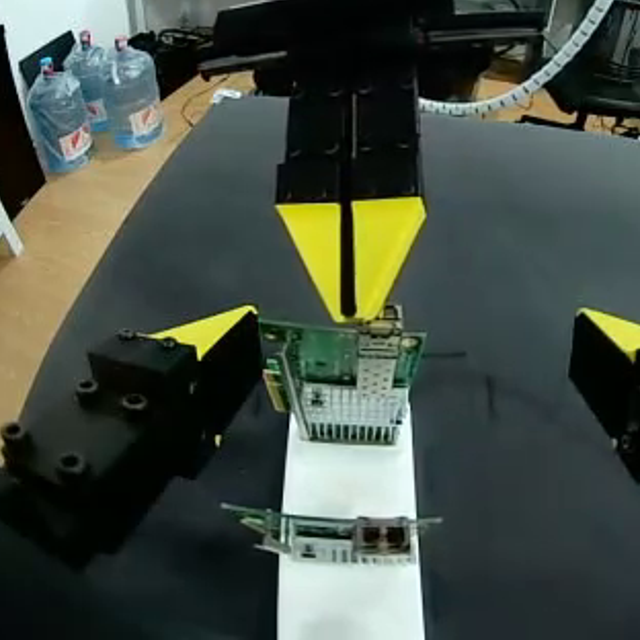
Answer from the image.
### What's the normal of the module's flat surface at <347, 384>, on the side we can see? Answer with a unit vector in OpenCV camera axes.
x=-0.12, y=0.81, z=-0.58

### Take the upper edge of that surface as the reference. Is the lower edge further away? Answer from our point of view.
Yep

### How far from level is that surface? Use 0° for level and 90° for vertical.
88 degrees

